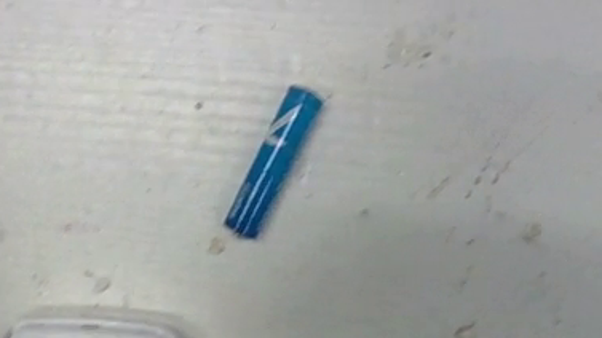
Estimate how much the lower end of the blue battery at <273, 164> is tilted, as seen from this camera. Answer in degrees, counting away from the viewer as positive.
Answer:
-1
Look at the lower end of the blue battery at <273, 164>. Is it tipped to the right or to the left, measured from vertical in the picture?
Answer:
left
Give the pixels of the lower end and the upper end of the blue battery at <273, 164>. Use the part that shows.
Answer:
<238, 234> and <309, 90>
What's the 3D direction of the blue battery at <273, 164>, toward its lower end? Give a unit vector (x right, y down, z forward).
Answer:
[-0.46, 0.89, -0.02]
